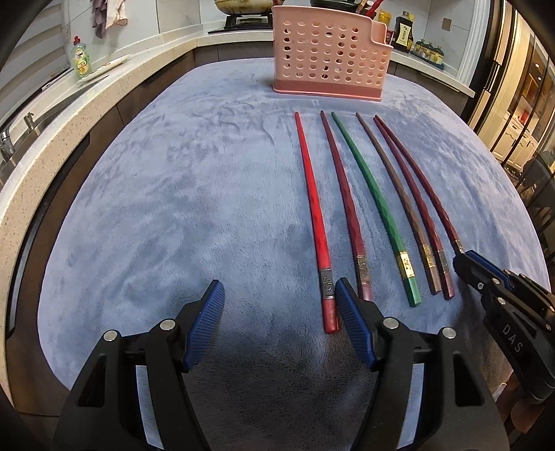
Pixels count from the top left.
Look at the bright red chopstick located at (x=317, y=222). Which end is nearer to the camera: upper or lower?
Lower.
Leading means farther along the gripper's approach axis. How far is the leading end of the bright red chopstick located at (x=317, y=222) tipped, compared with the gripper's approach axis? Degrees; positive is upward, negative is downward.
41
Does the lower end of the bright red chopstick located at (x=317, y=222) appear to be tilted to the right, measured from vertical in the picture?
Yes.
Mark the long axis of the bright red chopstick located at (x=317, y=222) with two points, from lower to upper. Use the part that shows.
(x=331, y=333) and (x=296, y=112)
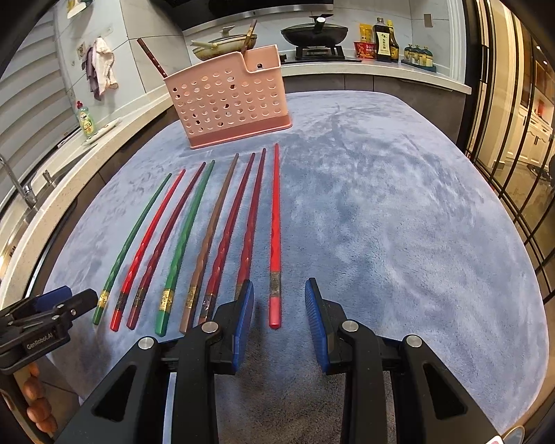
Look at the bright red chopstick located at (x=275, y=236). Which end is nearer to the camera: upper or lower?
Lower.
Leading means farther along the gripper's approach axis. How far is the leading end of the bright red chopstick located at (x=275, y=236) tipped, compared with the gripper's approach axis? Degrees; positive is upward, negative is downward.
35
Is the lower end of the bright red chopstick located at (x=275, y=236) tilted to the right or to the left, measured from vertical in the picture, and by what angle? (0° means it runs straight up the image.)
1 degree left.
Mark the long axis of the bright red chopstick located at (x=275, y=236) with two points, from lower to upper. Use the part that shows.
(x=275, y=329) and (x=276, y=143)
